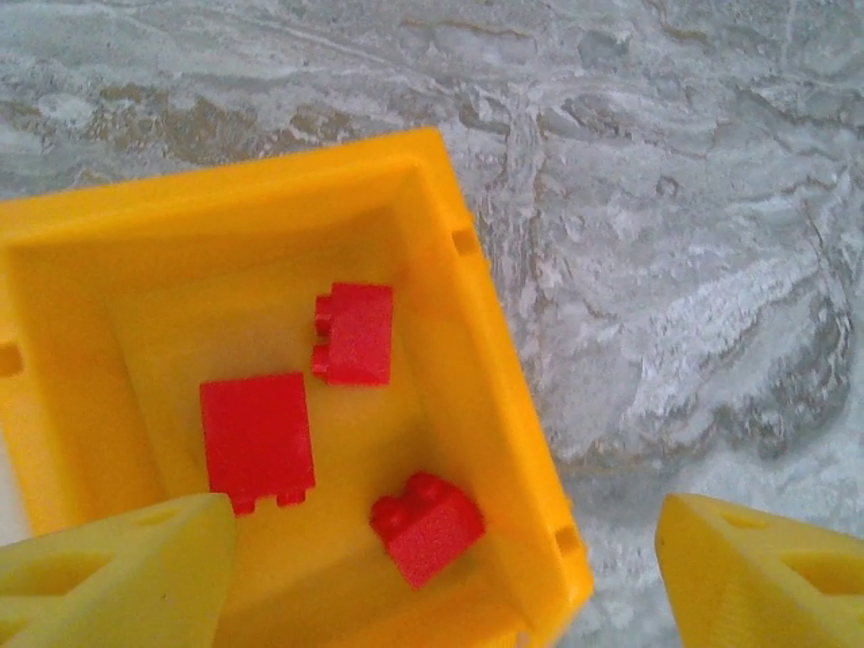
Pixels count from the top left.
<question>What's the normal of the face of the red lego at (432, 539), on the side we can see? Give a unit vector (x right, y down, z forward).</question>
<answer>x=0.30, y=-0.10, z=-0.95</answer>
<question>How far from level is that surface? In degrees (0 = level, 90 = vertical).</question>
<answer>1°</answer>
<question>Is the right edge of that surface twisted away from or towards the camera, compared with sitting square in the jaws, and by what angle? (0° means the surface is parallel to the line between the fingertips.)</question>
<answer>Away from the camera by 19°</answer>
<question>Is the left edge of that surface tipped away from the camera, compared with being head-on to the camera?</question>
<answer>No</answer>
